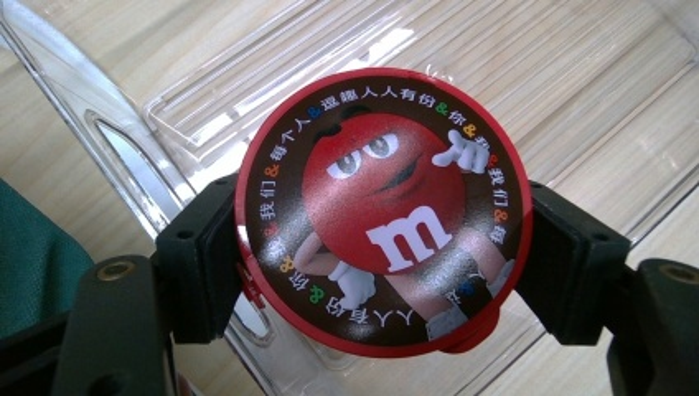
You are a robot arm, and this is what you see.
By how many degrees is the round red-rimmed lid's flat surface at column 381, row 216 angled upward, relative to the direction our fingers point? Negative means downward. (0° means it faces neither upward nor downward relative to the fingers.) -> 31
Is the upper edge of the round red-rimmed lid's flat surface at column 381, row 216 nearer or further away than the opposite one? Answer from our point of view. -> further away
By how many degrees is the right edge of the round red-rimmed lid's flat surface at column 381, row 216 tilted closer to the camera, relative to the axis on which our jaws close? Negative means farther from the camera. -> -1
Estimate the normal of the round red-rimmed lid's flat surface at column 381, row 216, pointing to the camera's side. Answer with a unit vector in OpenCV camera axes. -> (0.01, -0.24, -0.97)
